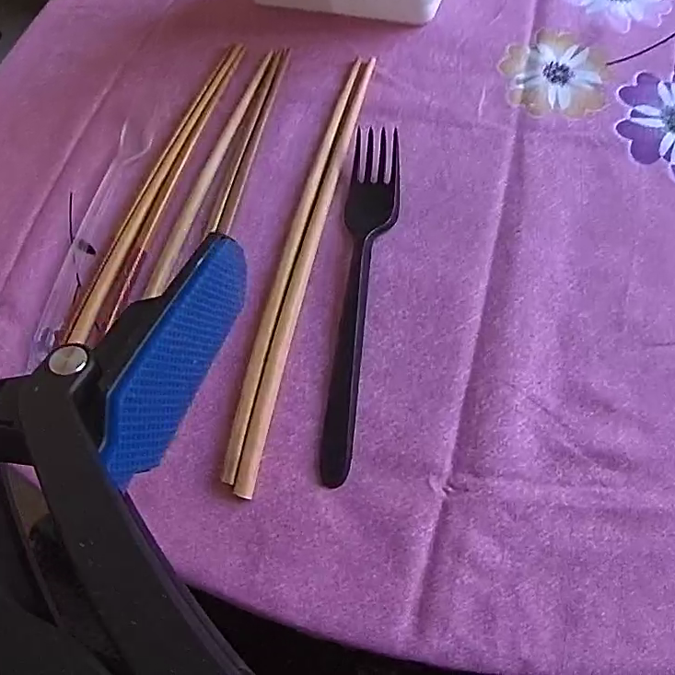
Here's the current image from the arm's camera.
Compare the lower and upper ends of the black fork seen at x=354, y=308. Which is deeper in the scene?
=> The upper end.
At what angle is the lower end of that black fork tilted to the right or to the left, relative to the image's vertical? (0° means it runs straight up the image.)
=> 8° to the left.
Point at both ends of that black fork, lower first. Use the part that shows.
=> x=331, y=489 and x=384, y=126
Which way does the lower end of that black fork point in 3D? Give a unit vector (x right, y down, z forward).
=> [-0.16, 0.96, -0.23]
